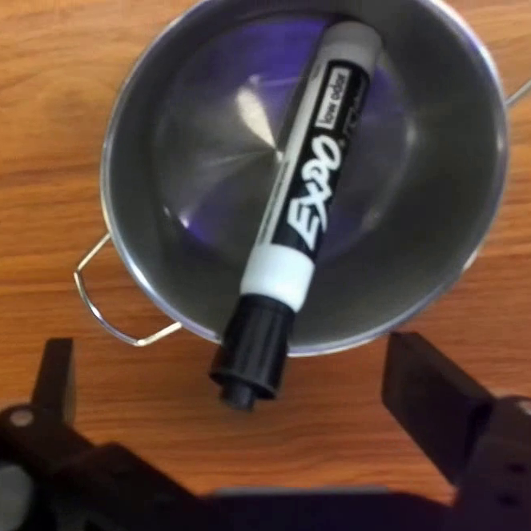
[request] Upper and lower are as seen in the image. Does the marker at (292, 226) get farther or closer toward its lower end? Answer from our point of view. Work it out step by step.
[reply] Ends: lower (234, 407); upper (358, 22)
Axis, upper to lower (right, down, forward): [-0.28, 0.86, -0.42]
Result: closer
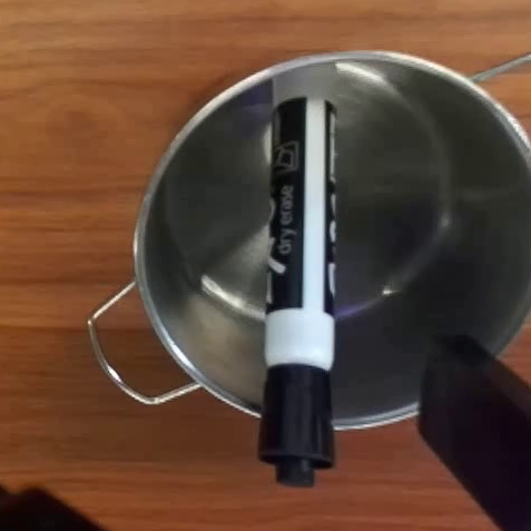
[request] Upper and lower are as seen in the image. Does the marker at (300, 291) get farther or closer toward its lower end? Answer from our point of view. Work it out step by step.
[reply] Ends: lower (297, 486); upper (303, 97)
Axis, upper to lower (right, down, forward): [-0.03, 0.91, -0.40]
Result: closer
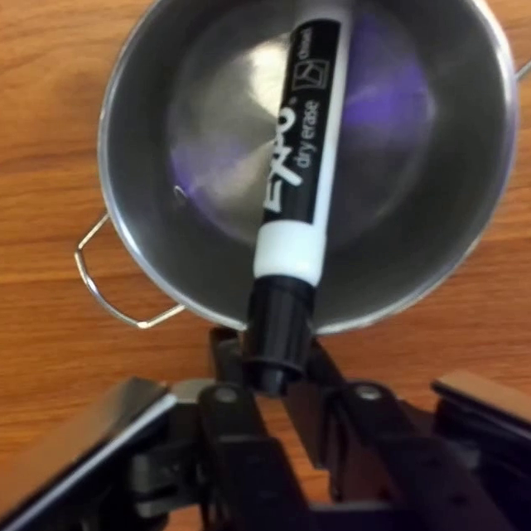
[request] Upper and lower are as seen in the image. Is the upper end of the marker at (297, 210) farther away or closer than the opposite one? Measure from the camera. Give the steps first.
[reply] Ends: upper (326, 4); lower (271, 394)
Axis, lower to upper (right, down, forward): [0.14, -0.95, 0.27]
Result: farther away
